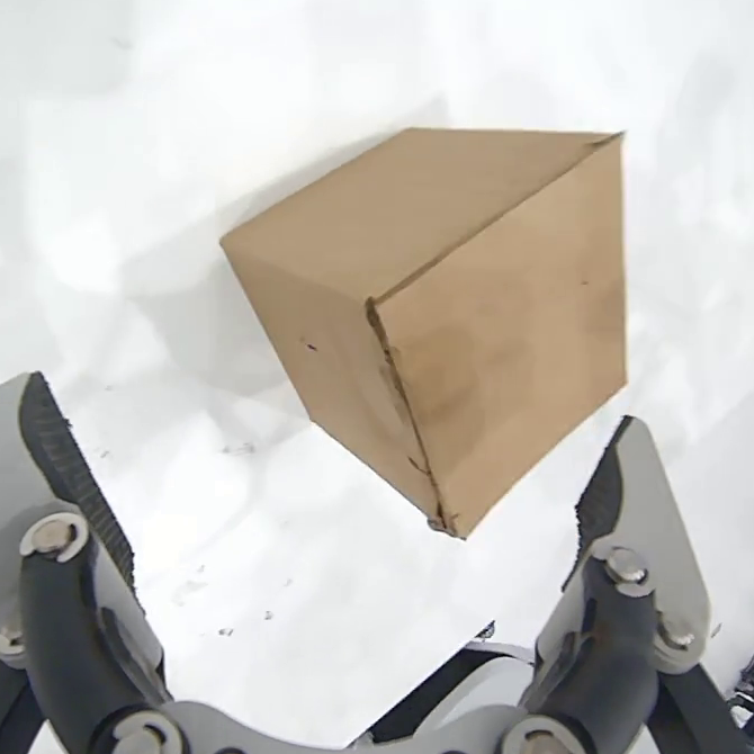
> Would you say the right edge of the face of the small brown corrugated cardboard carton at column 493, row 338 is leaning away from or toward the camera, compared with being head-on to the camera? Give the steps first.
Normal (right, down, forward): (0.58, 0.34, -0.74)
Result: away
